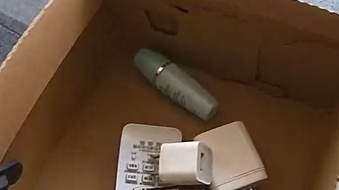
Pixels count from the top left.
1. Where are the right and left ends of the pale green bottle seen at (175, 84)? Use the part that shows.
(214, 115) and (136, 52)
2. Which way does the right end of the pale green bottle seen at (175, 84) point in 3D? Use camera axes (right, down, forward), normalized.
x=0.71, y=0.59, z=-0.38
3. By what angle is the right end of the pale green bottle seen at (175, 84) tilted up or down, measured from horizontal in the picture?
39 degrees down
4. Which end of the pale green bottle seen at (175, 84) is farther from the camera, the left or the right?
left
